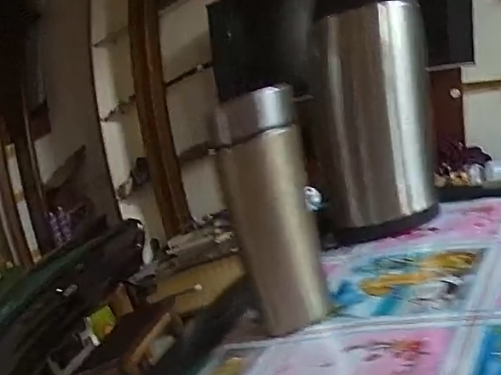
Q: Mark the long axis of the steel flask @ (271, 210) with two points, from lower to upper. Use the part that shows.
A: (300, 329) and (253, 90)
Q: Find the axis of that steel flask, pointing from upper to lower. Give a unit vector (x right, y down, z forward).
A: x=0.27, y=0.96, z=0.11
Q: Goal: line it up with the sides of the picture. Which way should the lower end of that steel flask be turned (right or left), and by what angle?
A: turn it left by 11°
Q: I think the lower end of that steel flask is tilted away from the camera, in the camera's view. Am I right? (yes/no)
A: yes
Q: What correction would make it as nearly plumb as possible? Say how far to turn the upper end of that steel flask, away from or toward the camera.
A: turn it toward the camera by 1°
